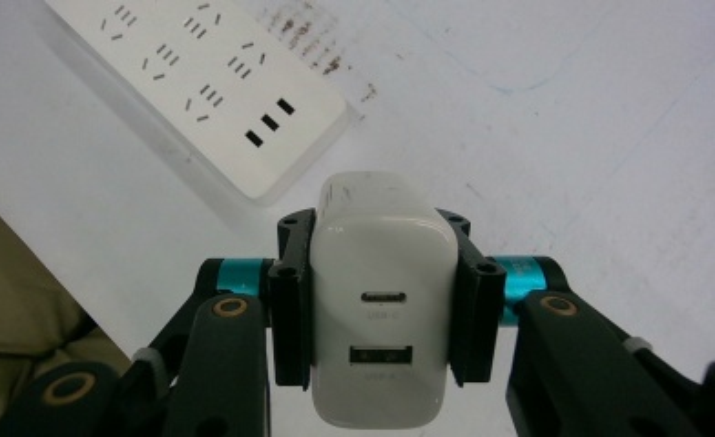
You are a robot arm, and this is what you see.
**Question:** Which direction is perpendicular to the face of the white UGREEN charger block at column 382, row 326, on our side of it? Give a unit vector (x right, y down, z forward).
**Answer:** [0.07, 0.28, -0.96]

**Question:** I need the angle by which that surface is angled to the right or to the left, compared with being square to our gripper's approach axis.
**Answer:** 1 deg to the left

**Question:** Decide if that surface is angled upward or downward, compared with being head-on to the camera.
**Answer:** downward

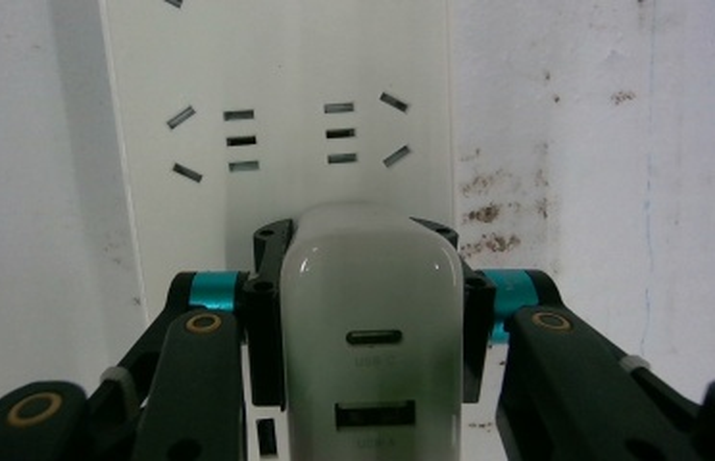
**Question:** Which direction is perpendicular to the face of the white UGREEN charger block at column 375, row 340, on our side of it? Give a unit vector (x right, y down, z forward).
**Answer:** [0.12, 0.13, -0.98]

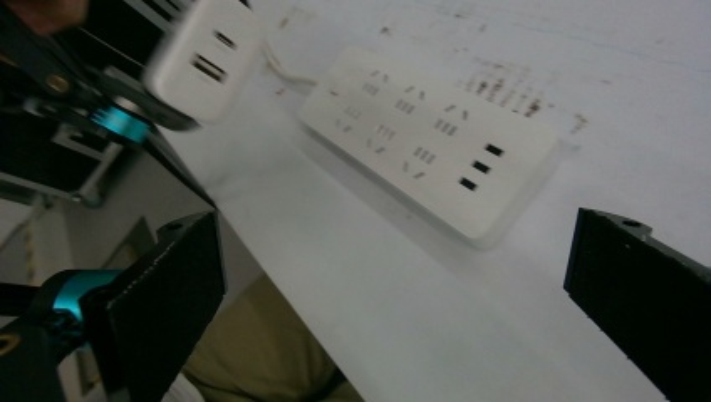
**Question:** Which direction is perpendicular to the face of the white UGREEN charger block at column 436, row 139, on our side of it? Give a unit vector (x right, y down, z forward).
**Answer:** [-0.49, -0.34, -0.80]

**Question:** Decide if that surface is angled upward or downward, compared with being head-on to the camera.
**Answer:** upward

